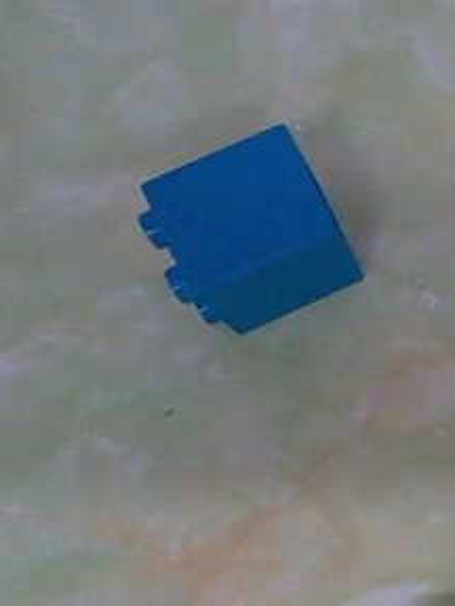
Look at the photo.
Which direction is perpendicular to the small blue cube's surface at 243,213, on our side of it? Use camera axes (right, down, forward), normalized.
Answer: (-0.34, -0.31, -0.89)
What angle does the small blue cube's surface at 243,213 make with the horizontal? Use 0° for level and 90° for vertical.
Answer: 1 deg
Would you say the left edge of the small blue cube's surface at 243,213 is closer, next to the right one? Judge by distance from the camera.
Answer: no
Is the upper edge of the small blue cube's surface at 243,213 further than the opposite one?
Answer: yes
